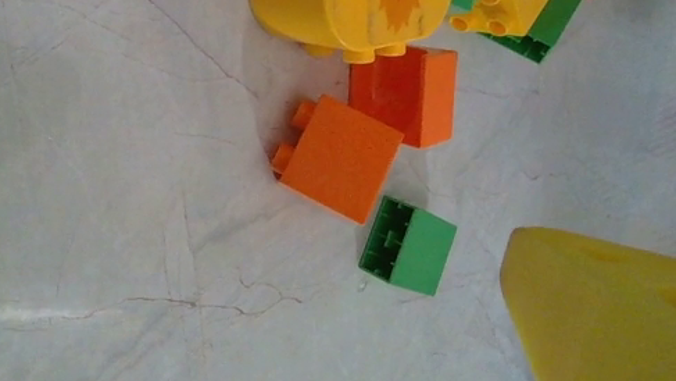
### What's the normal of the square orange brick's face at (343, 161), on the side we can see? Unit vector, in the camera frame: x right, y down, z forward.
x=0.15, y=-0.03, z=-0.99

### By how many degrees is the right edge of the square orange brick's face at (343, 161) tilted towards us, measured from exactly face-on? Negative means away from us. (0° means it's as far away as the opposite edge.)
-9

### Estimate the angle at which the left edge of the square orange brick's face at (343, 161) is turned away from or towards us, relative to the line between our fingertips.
2 degrees away from us

